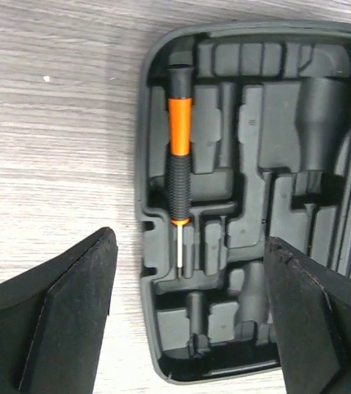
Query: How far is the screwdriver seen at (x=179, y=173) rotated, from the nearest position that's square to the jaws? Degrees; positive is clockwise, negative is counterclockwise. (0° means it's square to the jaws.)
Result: 1
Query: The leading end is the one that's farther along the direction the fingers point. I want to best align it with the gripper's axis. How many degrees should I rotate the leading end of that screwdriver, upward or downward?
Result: turn it downward by 65 degrees
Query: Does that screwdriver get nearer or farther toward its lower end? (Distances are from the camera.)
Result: farther
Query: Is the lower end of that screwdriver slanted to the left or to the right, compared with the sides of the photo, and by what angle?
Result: 0 degrees
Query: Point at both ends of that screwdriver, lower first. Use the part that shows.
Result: (x=179, y=277) and (x=180, y=65)
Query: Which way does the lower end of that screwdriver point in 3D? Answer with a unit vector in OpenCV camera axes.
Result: (0.00, 0.91, 0.41)
